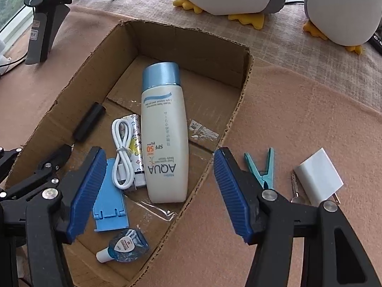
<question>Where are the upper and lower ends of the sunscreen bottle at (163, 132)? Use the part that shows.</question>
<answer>(159, 61) and (166, 203)</answer>
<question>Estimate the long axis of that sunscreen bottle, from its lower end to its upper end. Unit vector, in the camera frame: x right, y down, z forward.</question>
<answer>(-0.08, -0.98, 0.17)</answer>
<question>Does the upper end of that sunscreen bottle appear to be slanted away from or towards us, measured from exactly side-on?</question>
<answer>away from us</answer>
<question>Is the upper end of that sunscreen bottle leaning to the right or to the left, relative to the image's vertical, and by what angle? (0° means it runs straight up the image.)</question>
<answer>3° to the left</answer>
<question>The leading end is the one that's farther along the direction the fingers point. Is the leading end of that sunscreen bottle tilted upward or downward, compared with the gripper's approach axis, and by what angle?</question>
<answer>52° upward</answer>
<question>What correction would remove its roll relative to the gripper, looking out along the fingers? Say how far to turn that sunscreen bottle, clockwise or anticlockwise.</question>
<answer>turn it 3° clockwise</answer>
